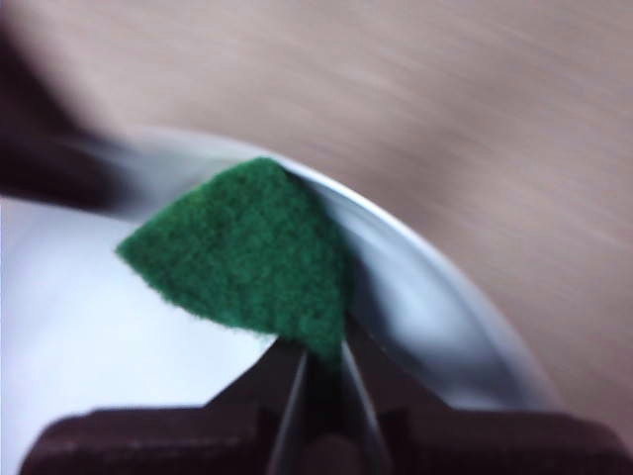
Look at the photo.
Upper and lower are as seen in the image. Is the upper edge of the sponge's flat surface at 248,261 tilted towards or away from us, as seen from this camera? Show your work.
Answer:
Normal (right, down, forward): x=0.04, y=-0.31, z=-0.95
Result: Away from us
